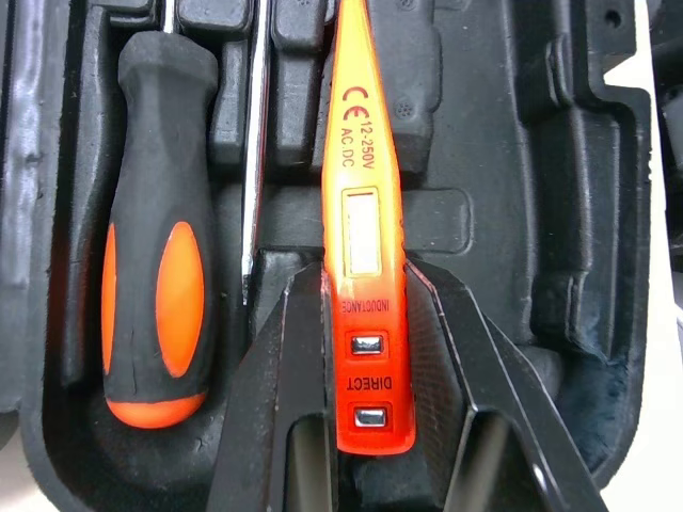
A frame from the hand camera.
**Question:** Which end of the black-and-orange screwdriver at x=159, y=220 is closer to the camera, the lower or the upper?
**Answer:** Lower

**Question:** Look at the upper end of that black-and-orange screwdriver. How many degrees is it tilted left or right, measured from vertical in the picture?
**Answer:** Right by 3°

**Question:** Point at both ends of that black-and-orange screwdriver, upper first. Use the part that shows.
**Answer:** x=174, y=1 and x=149, y=428

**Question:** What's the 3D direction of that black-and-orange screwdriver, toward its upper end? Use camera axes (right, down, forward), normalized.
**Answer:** (0.01, -0.99, 0.12)

